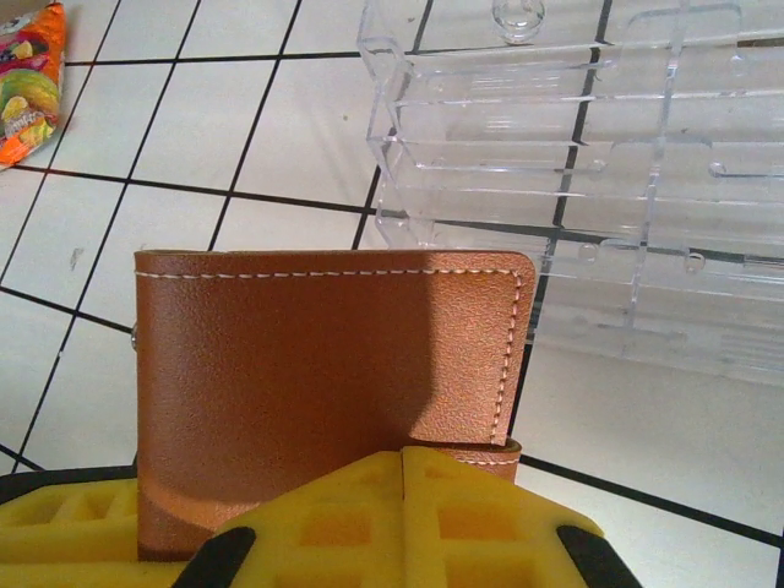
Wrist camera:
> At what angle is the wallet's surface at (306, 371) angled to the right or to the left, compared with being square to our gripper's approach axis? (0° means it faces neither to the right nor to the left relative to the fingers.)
Right by 6°.
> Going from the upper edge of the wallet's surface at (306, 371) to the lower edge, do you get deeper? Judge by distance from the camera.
Yes.
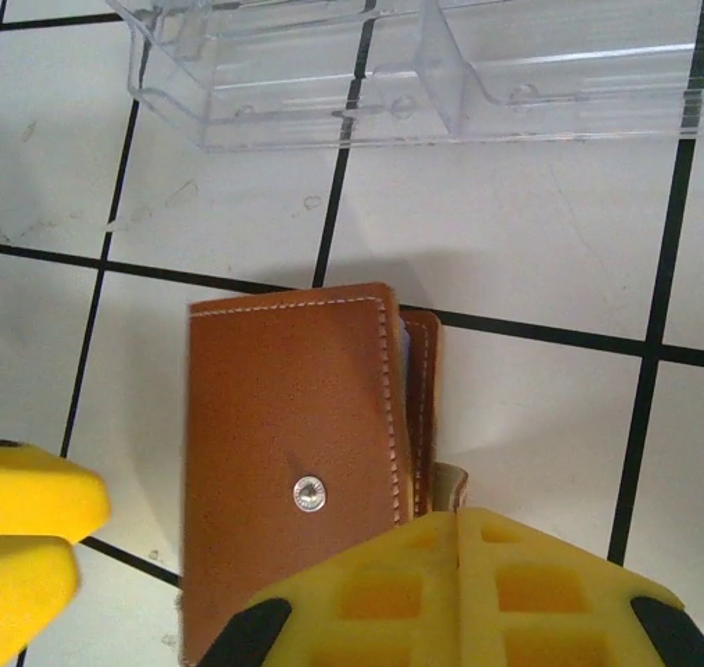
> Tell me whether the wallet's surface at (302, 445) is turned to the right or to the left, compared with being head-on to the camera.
Left.
